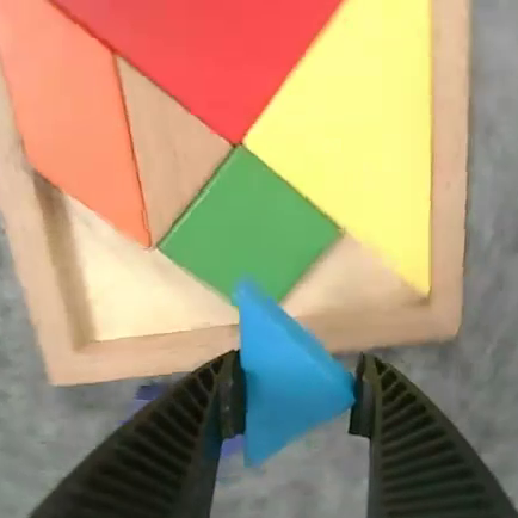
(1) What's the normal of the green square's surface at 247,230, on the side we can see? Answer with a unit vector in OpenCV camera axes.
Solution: x=0.10, y=0.29, z=-0.95
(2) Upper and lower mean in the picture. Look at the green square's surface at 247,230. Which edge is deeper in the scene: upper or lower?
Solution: Lower.
